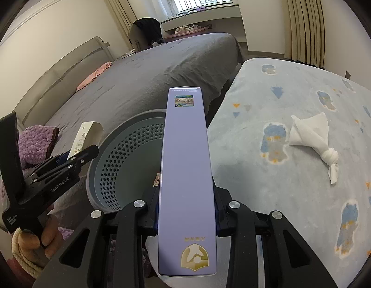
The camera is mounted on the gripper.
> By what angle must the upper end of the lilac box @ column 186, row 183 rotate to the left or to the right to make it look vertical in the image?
0°
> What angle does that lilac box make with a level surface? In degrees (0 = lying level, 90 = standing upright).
6°
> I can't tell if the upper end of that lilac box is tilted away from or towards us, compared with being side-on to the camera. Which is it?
away
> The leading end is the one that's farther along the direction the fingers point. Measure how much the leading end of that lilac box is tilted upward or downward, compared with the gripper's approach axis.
42° up
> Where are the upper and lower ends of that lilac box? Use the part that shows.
column 185, row 87 and column 187, row 277
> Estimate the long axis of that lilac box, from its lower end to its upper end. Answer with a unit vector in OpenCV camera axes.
(0.00, -0.84, 0.55)
